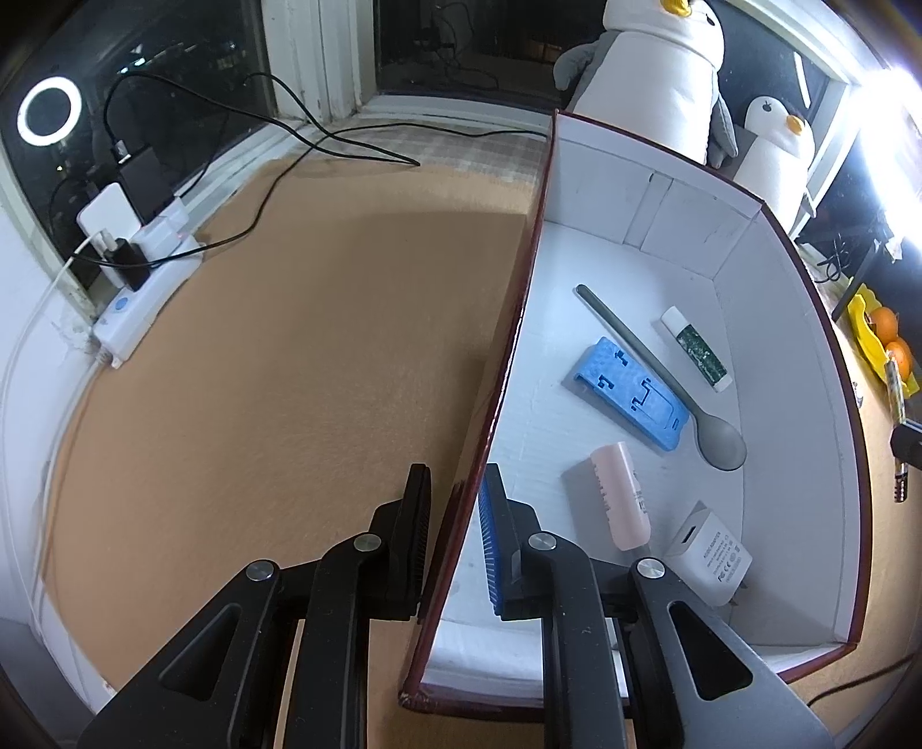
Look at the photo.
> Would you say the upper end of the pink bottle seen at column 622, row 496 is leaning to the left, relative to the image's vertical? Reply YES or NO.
YES
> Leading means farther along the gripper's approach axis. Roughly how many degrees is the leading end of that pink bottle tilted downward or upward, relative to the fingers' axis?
43° upward
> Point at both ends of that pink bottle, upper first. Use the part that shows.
column 606, row 445 and column 636, row 547
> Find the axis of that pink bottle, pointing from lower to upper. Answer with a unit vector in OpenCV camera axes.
x=-0.17, y=-0.83, z=0.53
